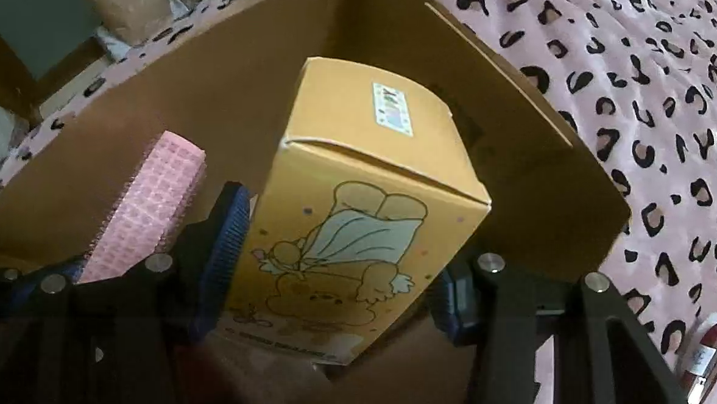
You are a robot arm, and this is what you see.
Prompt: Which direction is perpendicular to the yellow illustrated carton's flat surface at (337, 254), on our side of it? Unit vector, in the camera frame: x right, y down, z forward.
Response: (-0.03, 0.64, -0.77)

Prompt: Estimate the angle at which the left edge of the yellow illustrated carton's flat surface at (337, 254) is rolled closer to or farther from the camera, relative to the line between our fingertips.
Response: Farther by 6 deg.

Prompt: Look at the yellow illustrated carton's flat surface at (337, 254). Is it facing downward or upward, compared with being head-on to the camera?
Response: Down.

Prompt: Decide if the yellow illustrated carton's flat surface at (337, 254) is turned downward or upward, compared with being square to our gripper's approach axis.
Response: Down.

